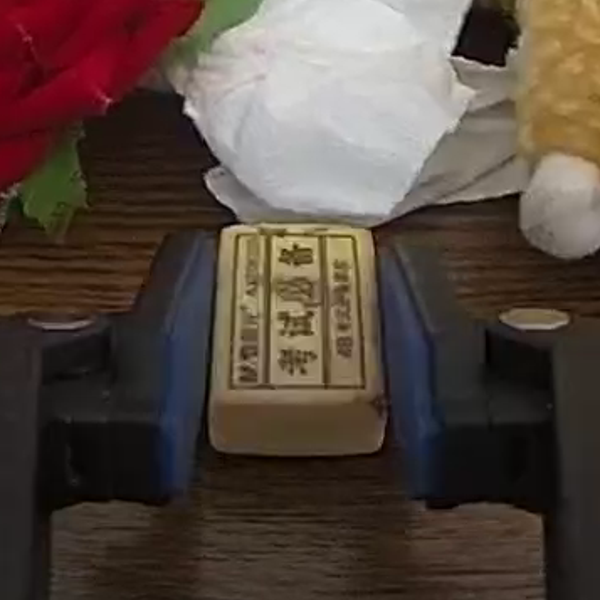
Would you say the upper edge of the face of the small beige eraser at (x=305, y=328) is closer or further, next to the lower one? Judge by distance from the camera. Further
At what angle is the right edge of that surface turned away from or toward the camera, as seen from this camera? 3° toward
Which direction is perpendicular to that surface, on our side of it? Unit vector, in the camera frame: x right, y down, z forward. x=-0.05, y=-0.51, z=-0.86
